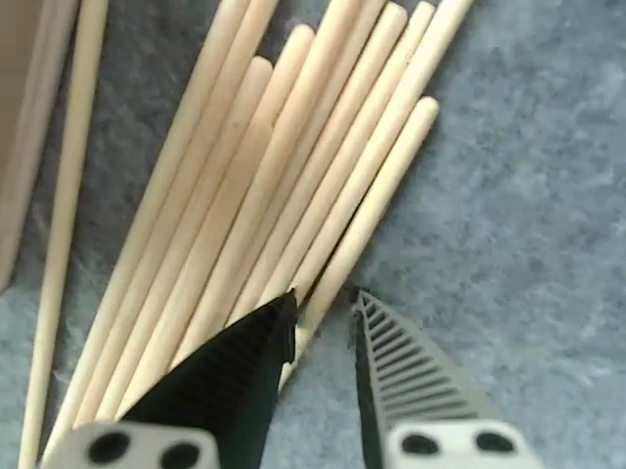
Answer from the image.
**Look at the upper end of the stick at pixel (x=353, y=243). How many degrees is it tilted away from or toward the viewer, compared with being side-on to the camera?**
25° toward

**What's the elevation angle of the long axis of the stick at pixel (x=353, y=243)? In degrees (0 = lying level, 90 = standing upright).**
2°

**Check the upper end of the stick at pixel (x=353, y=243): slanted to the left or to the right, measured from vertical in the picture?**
Right

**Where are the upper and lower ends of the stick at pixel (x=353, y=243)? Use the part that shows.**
(x=432, y=99) and (x=275, y=385)

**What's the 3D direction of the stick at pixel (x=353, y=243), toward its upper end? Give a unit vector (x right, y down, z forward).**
x=0.41, y=-0.82, z=-0.39

